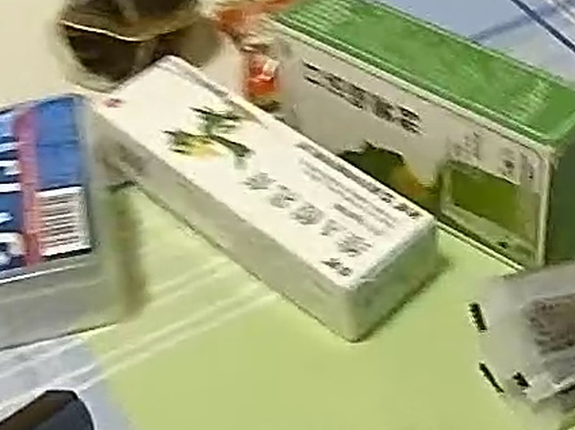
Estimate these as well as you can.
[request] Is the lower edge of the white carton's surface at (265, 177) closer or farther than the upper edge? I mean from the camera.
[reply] Closer
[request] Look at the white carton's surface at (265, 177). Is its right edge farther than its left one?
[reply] No
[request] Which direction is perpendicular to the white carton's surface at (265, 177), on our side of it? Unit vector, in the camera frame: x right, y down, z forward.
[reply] [-0.09, -0.69, -0.71]
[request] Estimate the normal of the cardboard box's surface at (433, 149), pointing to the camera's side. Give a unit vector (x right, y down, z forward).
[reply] [-0.69, 0.53, -0.49]
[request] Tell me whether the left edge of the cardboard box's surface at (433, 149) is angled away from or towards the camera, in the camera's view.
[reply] Away from the camera
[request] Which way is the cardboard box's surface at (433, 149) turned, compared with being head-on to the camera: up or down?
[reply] Down
